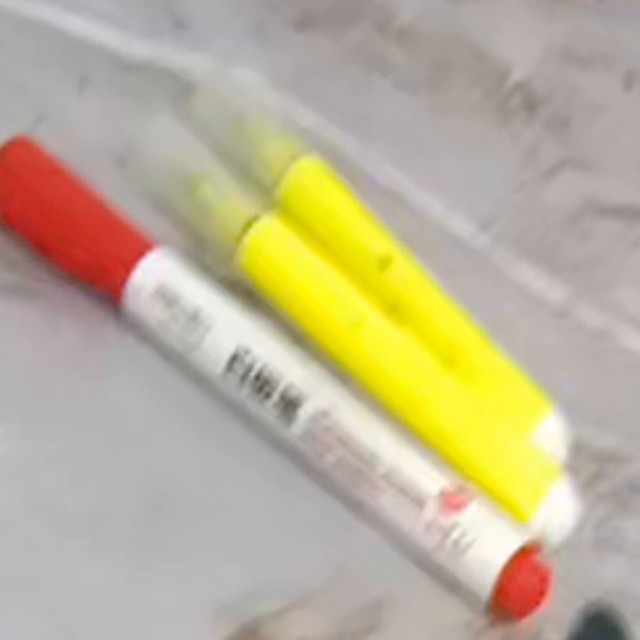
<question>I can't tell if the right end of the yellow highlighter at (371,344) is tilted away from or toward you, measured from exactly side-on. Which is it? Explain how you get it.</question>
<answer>Ends: right (573,527); left (145,141)
Axis, left to right (right, down, forward): x=0.67, y=0.51, z=-0.54
Result: Toward.</answer>
